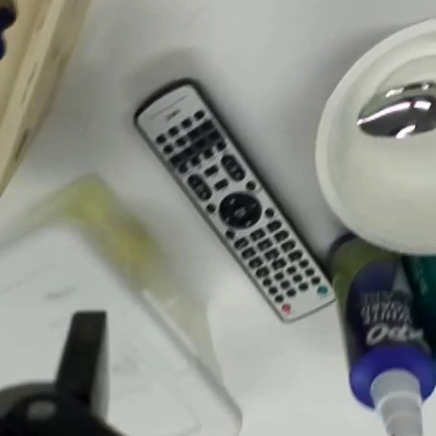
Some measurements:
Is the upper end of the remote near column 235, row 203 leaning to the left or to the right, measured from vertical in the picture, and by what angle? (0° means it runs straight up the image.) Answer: To the left by 35 degrees.
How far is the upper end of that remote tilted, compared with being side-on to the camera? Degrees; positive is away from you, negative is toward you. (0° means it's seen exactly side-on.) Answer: -23
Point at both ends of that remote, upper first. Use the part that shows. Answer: column 157, row 92 and column 314, row 314
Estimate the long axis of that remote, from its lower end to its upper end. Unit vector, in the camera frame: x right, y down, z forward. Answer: x=-0.54, y=-0.75, z=-0.39
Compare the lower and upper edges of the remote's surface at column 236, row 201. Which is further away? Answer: The lower edge.
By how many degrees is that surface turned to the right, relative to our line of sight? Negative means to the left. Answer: 0
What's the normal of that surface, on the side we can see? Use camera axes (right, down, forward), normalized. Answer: x=-0.02, y=0.47, z=-0.88
